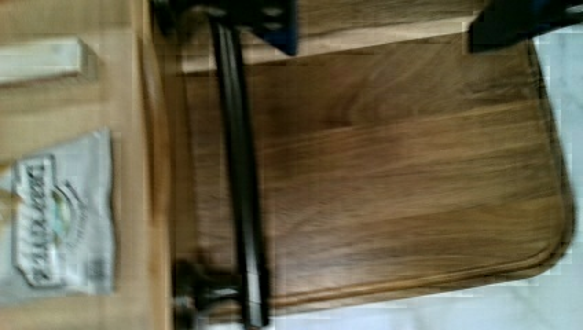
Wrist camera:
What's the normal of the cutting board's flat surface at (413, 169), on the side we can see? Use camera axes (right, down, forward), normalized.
[-0.02, -0.19, -0.98]

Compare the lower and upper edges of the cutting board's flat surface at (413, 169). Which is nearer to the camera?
the lower edge

